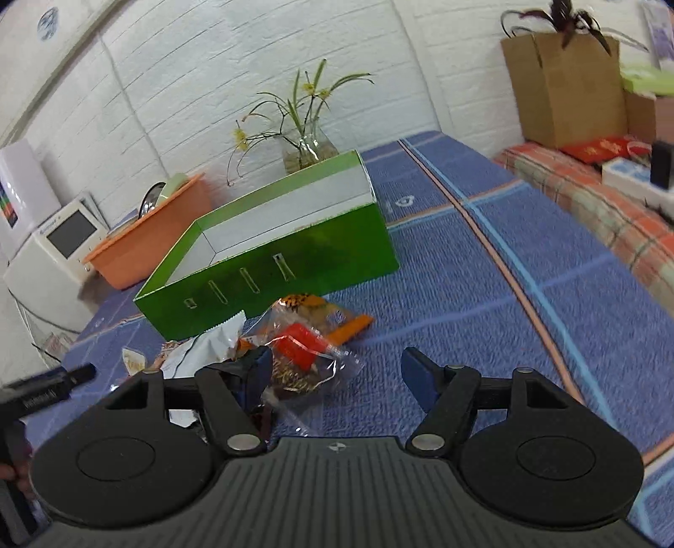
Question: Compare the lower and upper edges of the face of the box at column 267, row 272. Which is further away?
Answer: Lower.

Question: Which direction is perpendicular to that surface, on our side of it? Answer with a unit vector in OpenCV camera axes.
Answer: (0.02, 0.58, -0.82)

